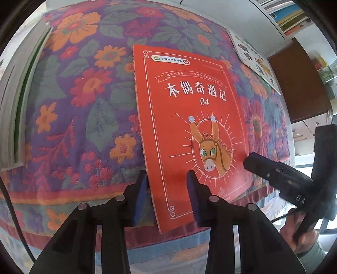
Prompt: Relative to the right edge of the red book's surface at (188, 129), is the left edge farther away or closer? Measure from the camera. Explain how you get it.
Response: Normal (right, down, forward): [0.36, -0.19, -0.91]
Result: Closer.

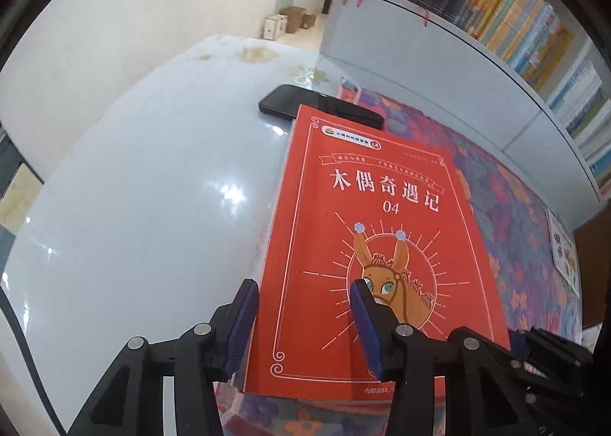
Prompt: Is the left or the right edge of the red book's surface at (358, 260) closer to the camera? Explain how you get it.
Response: Normal (right, down, forward): [0.18, -0.50, -0.85]
Result: The left edge.

